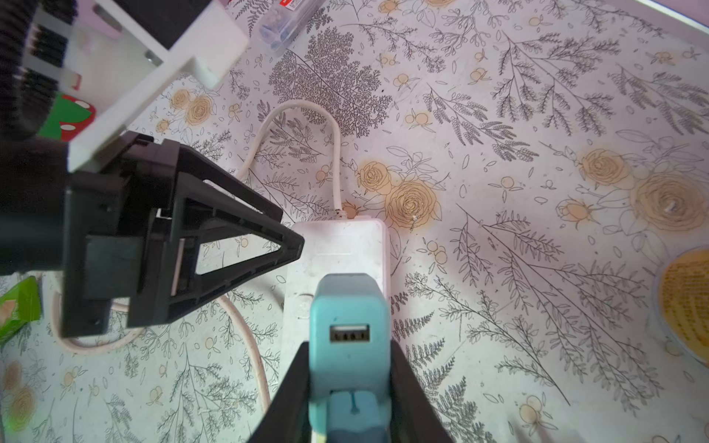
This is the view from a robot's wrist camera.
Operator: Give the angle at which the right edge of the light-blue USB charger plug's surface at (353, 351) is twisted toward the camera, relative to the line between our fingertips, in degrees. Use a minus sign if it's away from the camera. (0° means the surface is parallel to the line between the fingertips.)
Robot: -2
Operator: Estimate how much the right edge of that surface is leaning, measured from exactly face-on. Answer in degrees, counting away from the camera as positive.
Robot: 3
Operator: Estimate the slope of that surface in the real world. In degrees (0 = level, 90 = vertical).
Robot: 21°
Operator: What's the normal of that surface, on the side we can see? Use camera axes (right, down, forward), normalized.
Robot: [0.06, -0.02, -1.00]
